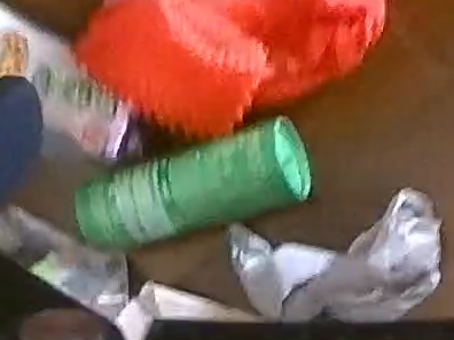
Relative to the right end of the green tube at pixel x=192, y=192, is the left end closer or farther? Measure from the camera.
Farther.

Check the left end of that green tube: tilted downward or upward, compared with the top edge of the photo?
Down.

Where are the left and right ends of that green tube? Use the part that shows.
x=75, y=229 and x=307, y=151

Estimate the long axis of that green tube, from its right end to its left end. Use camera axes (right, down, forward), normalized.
(-0.89, 0.32, 0.31)

